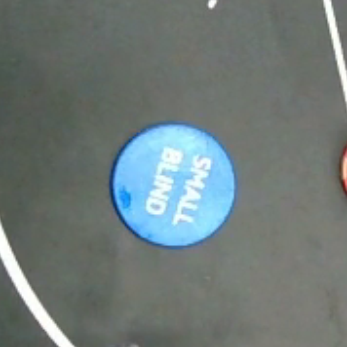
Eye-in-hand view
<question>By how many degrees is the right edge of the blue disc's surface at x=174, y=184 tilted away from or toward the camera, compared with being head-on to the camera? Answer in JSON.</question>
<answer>{"direction": "away", "degrees": 12}</answer>
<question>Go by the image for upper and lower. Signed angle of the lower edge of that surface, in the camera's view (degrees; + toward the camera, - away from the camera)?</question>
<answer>-3</answer>
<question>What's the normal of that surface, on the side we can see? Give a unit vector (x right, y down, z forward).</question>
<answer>(0.21, 0.03, -0.98)</answer>
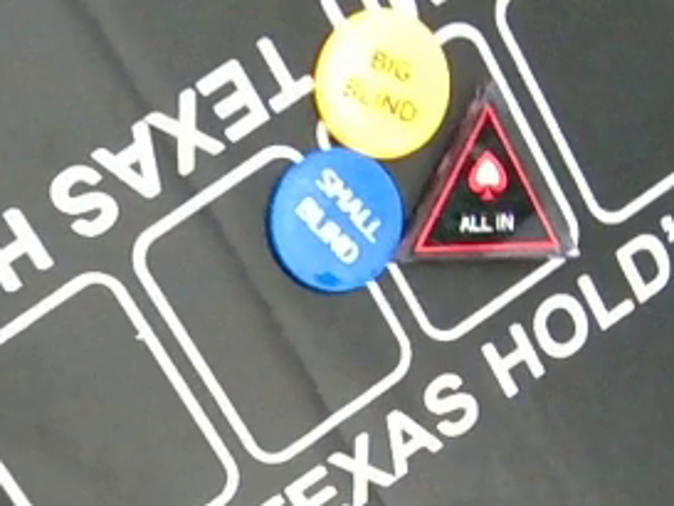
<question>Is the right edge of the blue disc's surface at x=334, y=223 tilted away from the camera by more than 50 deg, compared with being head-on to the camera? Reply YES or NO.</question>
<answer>NO</answer>
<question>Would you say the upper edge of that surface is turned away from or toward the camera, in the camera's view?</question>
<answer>Away.</answer>
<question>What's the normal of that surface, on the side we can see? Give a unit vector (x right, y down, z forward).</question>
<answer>(0.42, -0.11, -0.90)</answer>
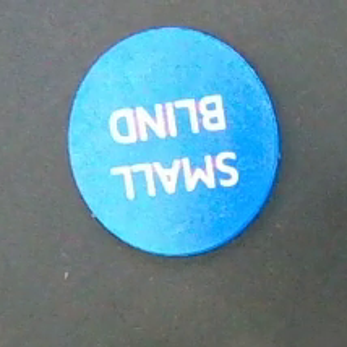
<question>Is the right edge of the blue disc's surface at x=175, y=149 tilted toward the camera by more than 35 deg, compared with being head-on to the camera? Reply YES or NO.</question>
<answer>NO</answer>
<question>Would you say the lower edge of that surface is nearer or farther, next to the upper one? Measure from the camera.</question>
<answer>Nearer.</answer>
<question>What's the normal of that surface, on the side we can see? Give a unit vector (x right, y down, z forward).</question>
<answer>(-0.36, -0.12, -0.93)</answer>
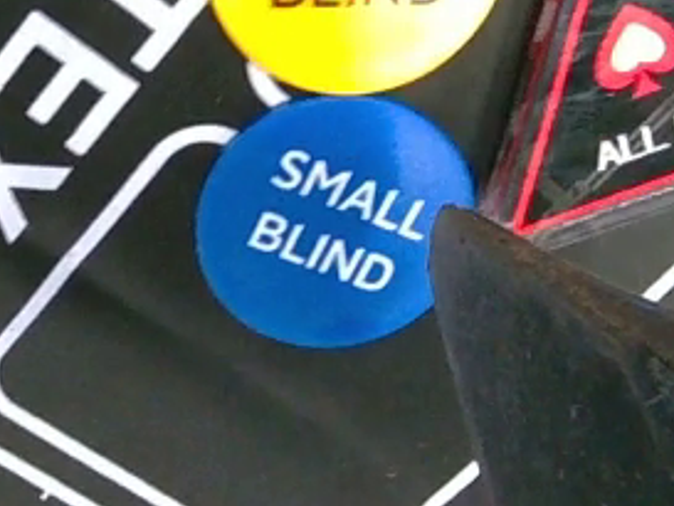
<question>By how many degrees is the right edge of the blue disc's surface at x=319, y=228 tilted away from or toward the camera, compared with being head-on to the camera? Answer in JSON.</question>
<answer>{"direction": "away", "degrees": 10}</answer>
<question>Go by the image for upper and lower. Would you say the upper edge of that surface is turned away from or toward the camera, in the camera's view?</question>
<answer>Toward.</answer>
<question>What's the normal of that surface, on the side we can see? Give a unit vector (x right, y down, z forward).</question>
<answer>(0.18, 0.46, -0.87)</answer>
